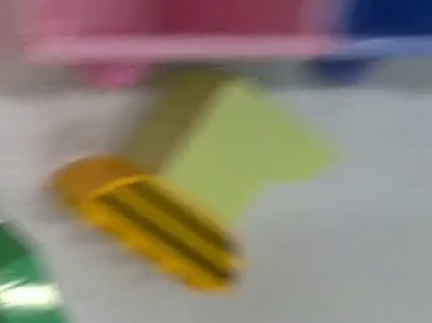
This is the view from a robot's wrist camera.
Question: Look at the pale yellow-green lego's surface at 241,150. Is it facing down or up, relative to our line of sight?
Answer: down

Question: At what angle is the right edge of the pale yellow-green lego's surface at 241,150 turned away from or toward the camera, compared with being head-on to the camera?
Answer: away by 35°

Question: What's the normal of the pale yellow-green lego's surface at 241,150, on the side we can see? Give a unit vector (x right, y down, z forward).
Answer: [0.53, 0.21, -0.82]

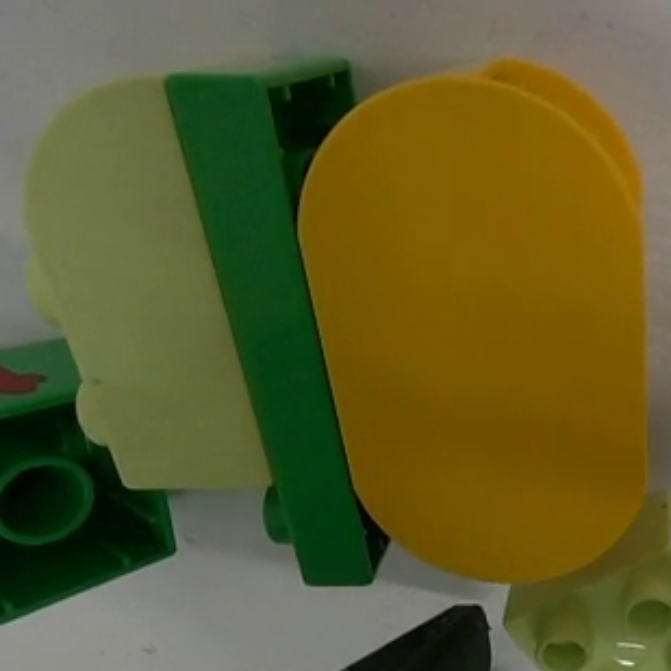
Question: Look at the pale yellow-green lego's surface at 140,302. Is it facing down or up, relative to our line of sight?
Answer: down

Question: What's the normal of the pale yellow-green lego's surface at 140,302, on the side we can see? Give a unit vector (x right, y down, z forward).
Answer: [-0.30, 0.34, -0.89]

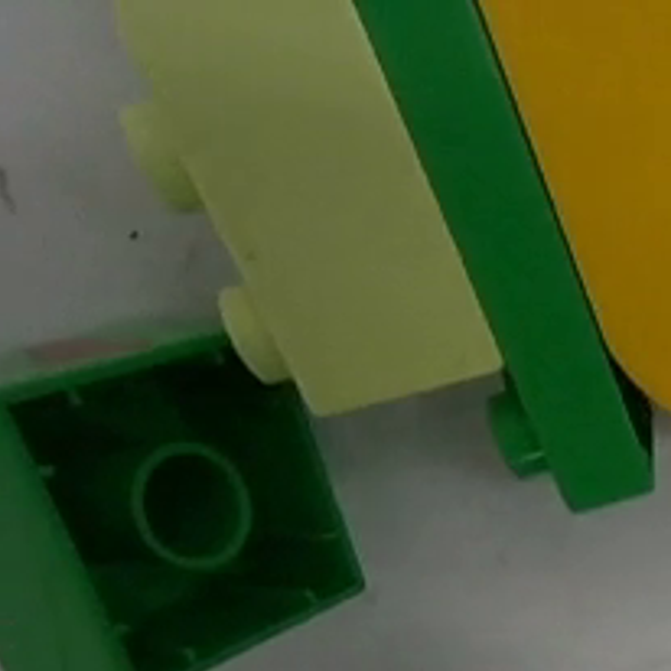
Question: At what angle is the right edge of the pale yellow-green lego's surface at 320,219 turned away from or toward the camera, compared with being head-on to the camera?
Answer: toward by 12°

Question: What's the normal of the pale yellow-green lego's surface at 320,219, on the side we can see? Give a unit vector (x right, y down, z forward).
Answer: [-0.20, 0.20, -0.96]

